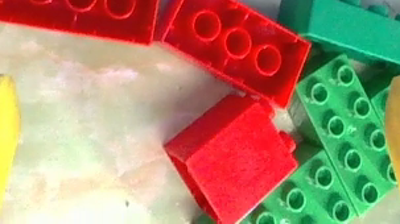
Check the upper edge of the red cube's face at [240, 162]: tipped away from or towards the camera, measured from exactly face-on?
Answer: Towards the camera.
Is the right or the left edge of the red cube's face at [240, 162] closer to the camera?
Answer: The left edge.
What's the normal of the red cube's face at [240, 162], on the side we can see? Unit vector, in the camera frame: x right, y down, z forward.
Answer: x=0.32, y=0.11, z=-0.94
